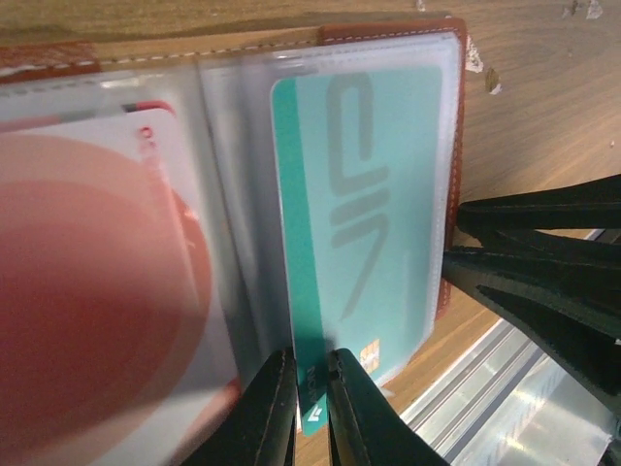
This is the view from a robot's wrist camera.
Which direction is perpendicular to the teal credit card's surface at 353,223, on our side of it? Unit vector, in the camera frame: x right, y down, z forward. (0.67, 0.22, -0.71)
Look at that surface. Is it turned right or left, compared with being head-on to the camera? right
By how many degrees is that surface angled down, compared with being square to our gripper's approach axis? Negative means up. -7
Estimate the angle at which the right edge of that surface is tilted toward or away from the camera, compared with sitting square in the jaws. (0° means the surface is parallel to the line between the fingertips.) away by 42 degrees
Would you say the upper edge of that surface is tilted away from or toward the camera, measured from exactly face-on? toward
